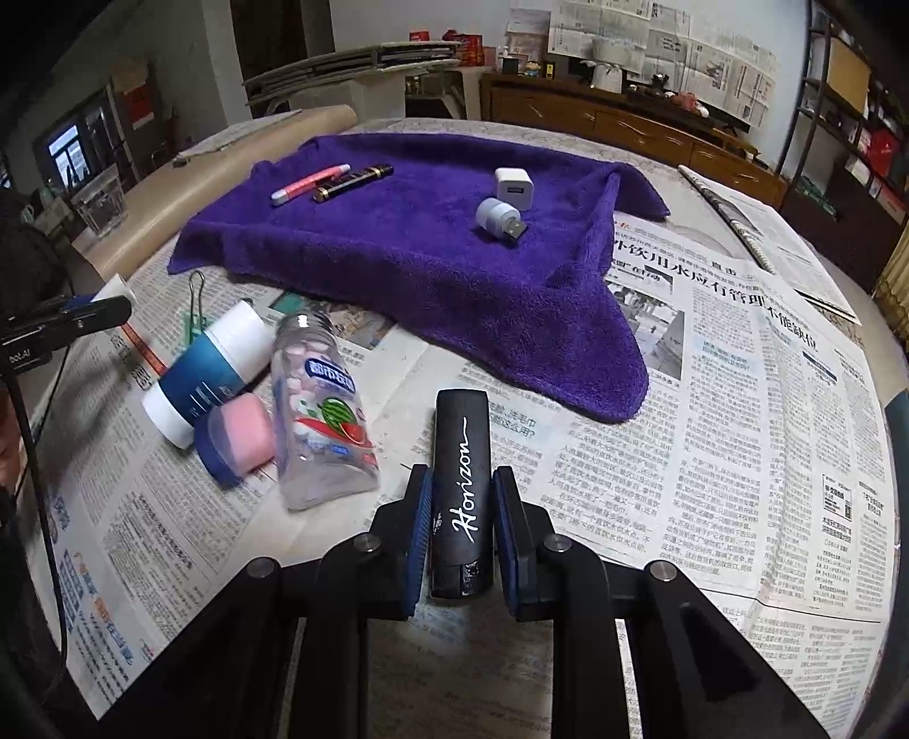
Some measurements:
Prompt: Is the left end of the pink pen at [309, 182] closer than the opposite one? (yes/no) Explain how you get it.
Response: Ends: left [271, 201]; right [349, 164]
Axis, right to left (right, down, forward): x=-0.72, y=0.58, z=-0.39
Result: yes

